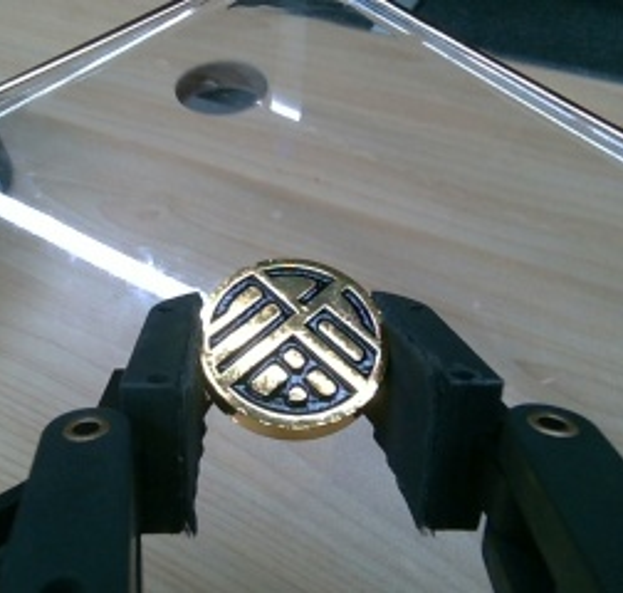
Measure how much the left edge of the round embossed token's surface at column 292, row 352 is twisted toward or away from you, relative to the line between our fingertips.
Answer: 3 deg away
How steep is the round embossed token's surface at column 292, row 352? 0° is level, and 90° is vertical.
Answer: 3 deg
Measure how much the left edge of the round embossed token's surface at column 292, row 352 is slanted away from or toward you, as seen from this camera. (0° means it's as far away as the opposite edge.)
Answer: 2 deg toward
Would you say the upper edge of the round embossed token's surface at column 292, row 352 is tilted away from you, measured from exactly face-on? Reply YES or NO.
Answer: YES
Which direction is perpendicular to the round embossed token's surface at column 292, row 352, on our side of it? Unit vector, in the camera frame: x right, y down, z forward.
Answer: [0.06, -0.54, -0.84]
